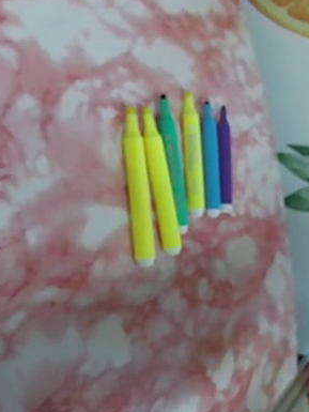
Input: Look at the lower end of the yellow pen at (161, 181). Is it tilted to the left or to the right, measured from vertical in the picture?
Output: to the right
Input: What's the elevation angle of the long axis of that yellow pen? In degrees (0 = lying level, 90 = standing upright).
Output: 1 degree
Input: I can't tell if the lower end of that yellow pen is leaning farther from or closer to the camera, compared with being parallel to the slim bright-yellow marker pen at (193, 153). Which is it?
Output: farther from the camera
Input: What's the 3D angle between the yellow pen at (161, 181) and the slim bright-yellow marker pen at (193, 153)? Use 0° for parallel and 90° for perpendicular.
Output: 14 degrees
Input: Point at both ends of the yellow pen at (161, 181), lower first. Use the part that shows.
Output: (173, 255) and (147, 108)
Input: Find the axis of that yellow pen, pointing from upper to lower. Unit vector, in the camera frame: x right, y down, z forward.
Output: x=0.16, y=0.99, z=0.01
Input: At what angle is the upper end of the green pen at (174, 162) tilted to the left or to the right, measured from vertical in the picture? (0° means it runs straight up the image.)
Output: to the left by 10 degrees
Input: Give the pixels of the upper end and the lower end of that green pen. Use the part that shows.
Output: (162, 94) and (185, 231)
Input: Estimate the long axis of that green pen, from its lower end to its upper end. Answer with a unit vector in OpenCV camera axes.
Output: x=-0.15, y=-0.99, z=0.07
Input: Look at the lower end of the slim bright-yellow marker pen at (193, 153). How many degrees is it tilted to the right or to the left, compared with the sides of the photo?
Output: to the right by 4 degrees
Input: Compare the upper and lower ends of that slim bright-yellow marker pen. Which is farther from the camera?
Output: the upper end
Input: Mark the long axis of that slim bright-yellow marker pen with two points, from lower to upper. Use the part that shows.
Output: (197, 215) and (188, 92)
